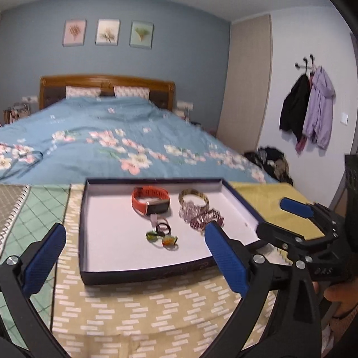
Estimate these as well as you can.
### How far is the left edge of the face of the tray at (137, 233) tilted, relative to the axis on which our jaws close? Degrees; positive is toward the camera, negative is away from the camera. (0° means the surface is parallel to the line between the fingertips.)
5

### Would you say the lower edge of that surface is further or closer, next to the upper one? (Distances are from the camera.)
closer

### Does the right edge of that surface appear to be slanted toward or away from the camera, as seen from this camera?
away from the camera

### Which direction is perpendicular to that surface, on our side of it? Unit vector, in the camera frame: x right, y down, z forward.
[0.23, -0.86, -0.46]

